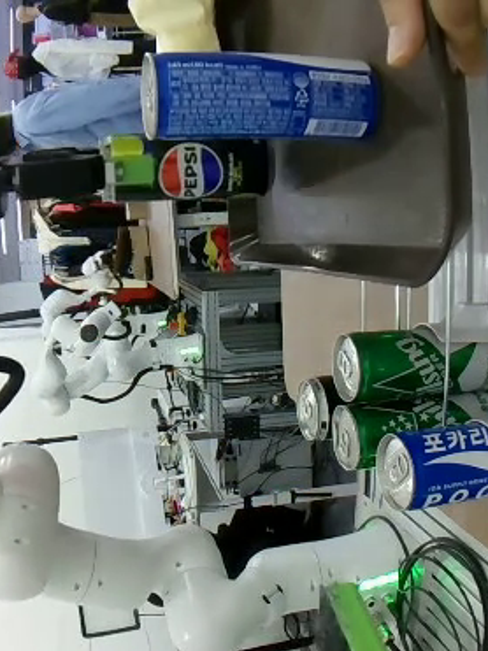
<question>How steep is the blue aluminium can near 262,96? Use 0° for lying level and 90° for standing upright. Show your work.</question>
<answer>Ends: left 142,94; right 381,107
Axis, right to left (right, down, forward): (-0.96, 0.05, -0.28)
Up: (-0.95, 0.06, -0.30)
Result: 88°</answer>
